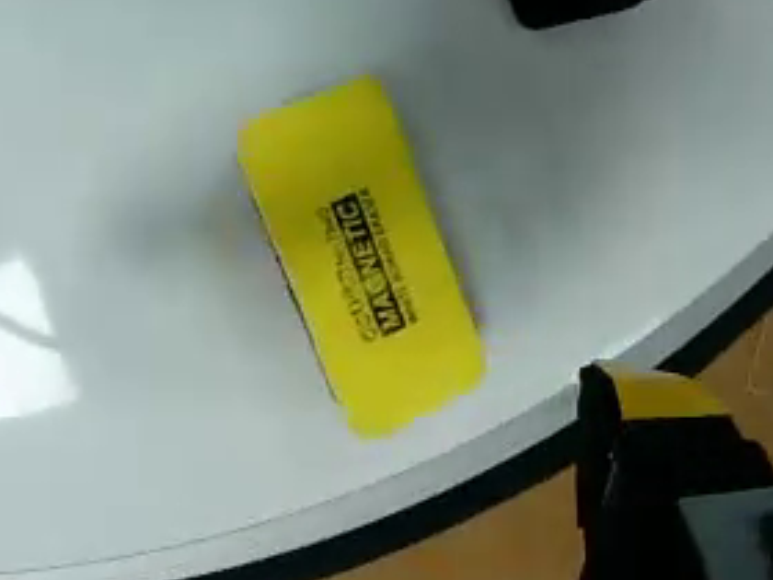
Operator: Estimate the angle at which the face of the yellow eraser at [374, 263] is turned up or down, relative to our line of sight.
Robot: Down by 7°.
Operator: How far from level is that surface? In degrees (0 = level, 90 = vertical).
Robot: 2°.
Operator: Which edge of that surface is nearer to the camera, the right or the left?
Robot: The left edge.
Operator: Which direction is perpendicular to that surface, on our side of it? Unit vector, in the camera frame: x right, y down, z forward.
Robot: (0.28, 0.15, -0.95)
